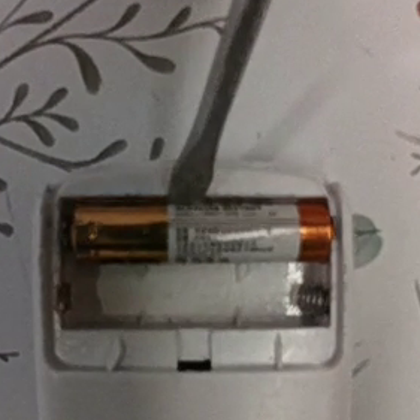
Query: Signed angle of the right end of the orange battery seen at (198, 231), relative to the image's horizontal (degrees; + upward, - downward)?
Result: -1
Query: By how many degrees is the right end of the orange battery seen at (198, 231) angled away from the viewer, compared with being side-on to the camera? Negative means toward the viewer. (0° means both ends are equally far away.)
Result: 1
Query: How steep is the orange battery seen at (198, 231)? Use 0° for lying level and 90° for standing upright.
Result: 10 deg
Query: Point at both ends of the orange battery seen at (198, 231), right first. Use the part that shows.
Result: (334, 235) and (61, 228)
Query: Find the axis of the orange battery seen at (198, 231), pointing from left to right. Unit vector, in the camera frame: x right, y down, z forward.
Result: x=1.00, y=0.03, z=0.05
